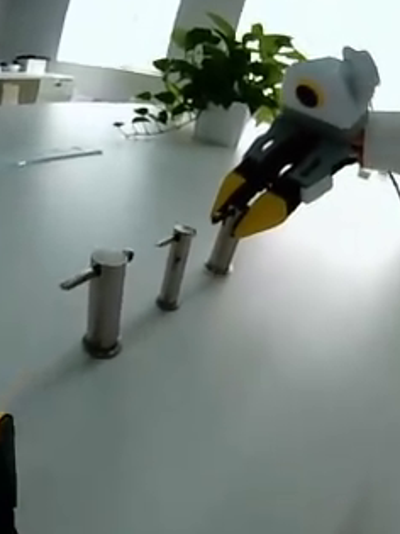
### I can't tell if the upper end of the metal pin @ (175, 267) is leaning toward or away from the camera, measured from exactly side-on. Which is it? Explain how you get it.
Ends: upper (183, 225); lower (166, 310)
Axis, lower to upper (right, down, forward): x=0.21, y=-0.84, z=-0.50
Result: Toward the camera

